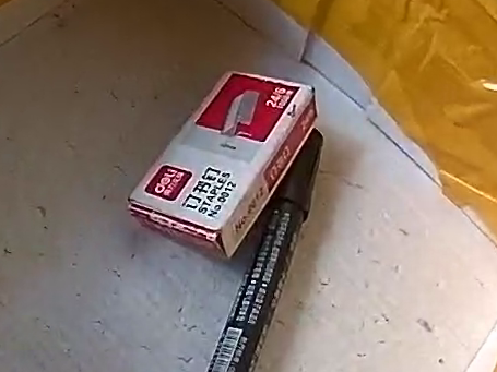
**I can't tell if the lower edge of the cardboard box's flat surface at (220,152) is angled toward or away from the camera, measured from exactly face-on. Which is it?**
toward

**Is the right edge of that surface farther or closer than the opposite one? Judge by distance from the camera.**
closer

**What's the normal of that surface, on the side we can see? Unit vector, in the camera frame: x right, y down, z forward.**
[-0.17, -0.65, -0.74]

